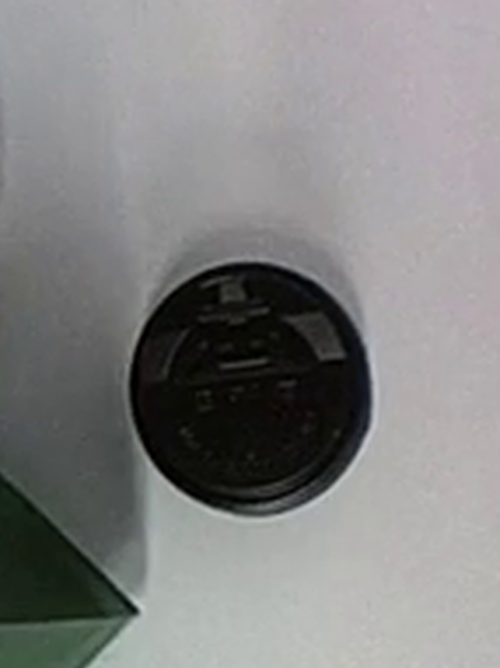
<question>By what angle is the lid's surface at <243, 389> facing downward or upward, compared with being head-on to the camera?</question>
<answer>4° up</answer>
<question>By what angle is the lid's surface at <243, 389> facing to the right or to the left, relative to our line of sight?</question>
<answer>5° left</answer>
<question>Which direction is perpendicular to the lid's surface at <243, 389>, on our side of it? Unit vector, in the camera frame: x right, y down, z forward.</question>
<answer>x=-0.09, y=-0.12, z=-0.99</answer>
